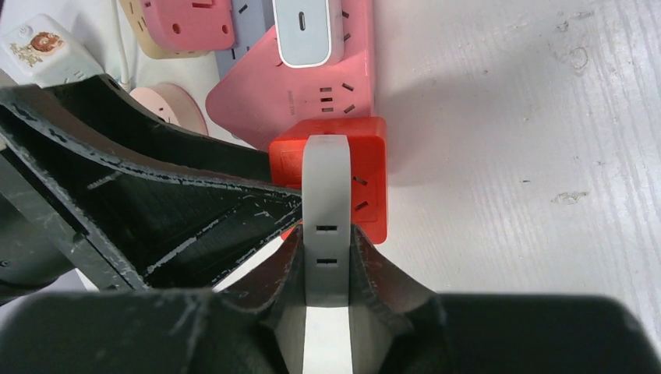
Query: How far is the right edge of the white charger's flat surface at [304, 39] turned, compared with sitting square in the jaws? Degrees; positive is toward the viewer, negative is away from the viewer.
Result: 7
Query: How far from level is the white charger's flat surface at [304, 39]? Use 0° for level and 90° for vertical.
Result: 23 deg.
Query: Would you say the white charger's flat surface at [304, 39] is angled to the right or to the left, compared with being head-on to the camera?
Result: Left.
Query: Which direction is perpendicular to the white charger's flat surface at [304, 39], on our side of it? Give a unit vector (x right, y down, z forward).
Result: (-0.12, 0.44, -0.89)
